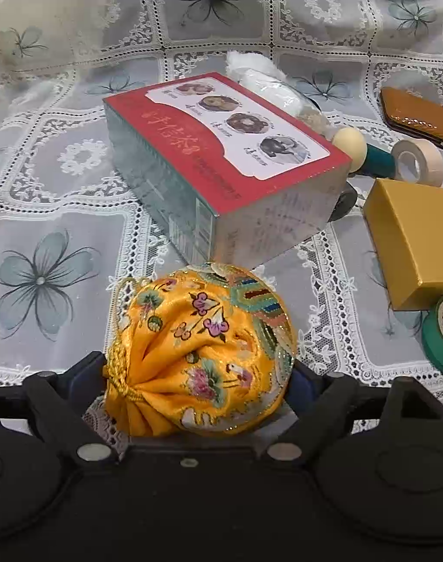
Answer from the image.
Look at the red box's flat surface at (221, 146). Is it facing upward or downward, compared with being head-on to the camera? Up.
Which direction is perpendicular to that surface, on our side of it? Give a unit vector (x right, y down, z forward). [0.09, -0.53, -0.85]
